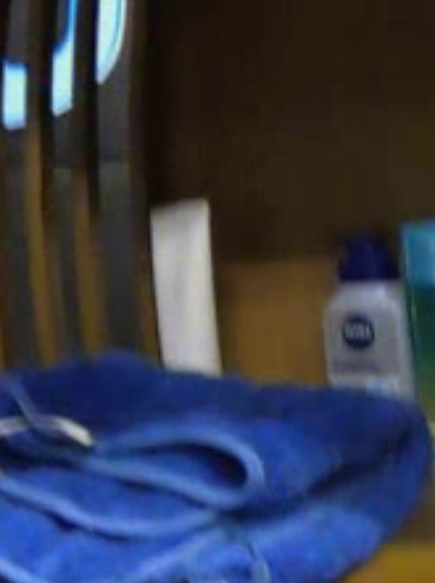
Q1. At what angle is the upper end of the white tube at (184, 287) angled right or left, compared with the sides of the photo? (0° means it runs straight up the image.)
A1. left by 4 degrees

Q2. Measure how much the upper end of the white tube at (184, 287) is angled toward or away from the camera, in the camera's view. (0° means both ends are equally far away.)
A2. away from the camera by 1 degree

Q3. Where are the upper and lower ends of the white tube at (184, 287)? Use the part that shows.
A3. (179, 199) and (191, 375)

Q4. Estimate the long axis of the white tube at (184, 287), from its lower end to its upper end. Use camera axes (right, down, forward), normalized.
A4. (-0.07, -1.00, 0.01)

